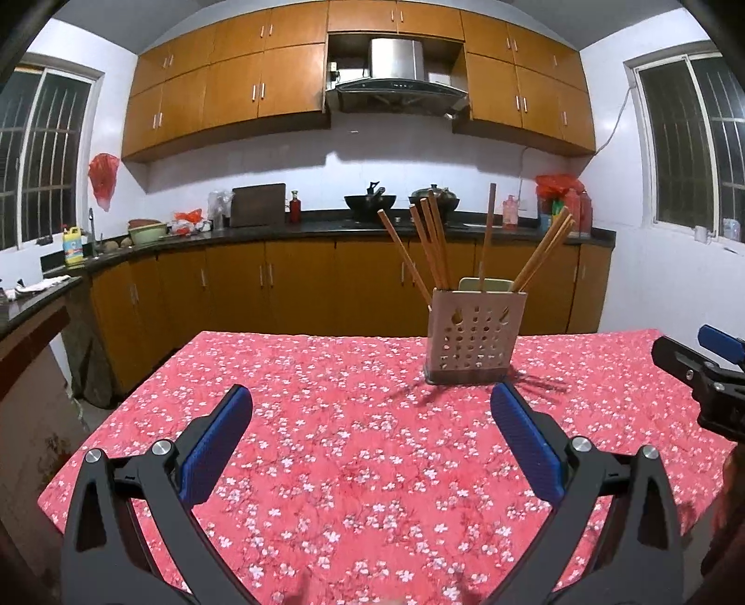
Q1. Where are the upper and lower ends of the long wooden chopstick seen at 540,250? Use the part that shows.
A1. 566,207 and 511,292

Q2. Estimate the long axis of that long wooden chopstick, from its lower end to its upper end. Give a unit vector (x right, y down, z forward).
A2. x=0.37, y=-0.75, z=-0.55

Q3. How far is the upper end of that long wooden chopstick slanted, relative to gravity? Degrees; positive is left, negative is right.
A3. -27

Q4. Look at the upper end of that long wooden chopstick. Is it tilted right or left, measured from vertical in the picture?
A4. Right

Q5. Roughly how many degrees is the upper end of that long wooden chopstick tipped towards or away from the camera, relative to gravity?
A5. Towards the camera by 2 deg

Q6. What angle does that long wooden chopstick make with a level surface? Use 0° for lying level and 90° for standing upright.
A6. 63 deg

